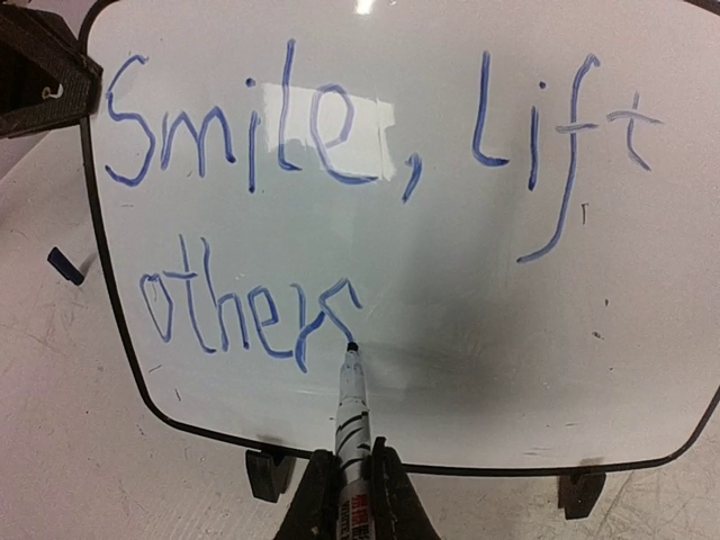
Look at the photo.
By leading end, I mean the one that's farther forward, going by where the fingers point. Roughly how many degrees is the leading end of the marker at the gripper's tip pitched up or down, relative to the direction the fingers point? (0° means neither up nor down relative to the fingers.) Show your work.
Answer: Ends: upper (351, 342); lower (355, 539)
Axis, lower to upper (right, down, forward): (-0.03, -0.28, 0.96)
Fingers: (-0.02, -0.44, 0.90)
Result: 10° down.
